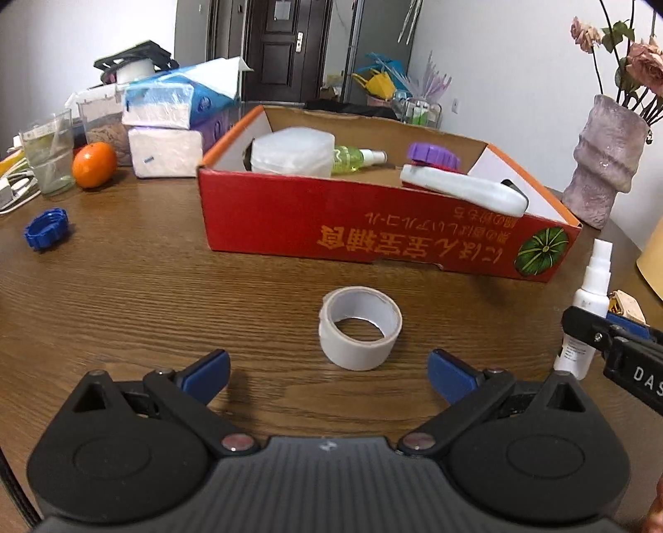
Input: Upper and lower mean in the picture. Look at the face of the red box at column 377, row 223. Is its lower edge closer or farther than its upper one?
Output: farther
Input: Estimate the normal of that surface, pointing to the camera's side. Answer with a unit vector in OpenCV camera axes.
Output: x=0.01, y=0.69, z=-0.72
